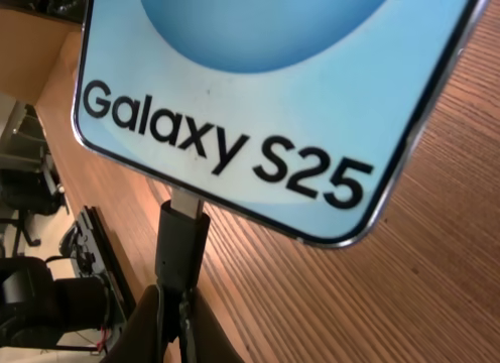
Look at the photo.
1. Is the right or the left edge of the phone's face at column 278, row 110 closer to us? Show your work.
Normal (right, down, forward): (-0.25, 0.17, -0.95)
Result: the right edge
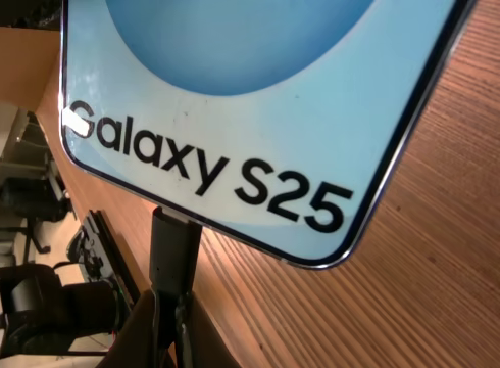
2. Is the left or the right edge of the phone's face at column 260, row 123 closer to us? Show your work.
Normal (right, down, forward): (-0.28, 0.27, -0.92)
Result: the right edge
